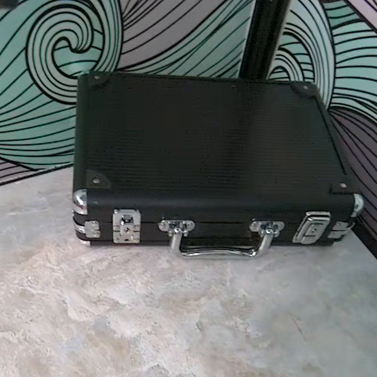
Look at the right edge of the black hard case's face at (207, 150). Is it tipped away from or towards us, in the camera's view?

away

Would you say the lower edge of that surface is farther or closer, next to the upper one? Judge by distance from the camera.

closer

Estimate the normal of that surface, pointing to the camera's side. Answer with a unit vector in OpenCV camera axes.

[0.16, -0.73, -0.66]

